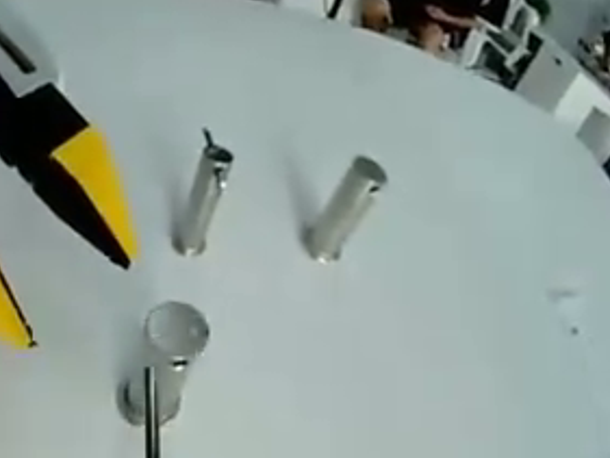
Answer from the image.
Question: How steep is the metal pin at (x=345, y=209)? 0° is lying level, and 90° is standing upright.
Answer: 89°

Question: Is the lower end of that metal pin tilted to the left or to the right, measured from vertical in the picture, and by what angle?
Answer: 33° left

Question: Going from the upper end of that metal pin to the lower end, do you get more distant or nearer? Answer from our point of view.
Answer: More distant

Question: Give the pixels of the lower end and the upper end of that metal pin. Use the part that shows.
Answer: (x=313, y=256) and (x=375, y=162)

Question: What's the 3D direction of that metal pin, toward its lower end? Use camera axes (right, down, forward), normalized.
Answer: x=-0.41, y=0.65, z=0.64

